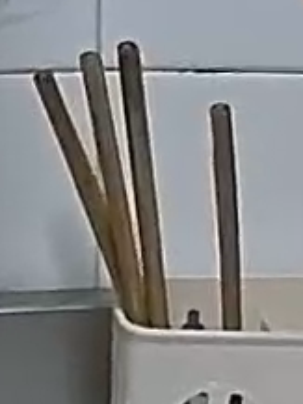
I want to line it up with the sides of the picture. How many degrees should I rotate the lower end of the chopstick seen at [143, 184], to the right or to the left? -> Turn it to the left by 6 degrees.
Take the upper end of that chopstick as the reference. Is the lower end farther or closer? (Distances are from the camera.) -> Farther.
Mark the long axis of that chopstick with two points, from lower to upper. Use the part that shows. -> [158, 327] and [127, 41]
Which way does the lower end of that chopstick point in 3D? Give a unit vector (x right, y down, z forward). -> x=0.09, y=0.93, z=0.35
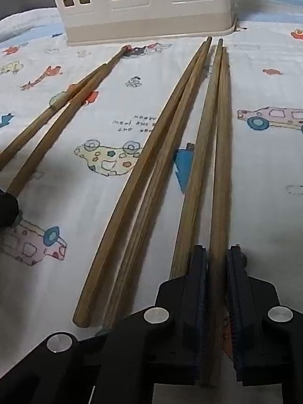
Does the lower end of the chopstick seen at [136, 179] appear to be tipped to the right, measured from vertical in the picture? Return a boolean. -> False
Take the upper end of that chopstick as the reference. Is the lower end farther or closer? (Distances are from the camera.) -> Closer.
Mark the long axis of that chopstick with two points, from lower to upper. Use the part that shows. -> [77, 326] and [207, 36]
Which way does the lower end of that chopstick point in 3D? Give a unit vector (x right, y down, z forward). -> x=-0.31, y=0.79, z=-0.52
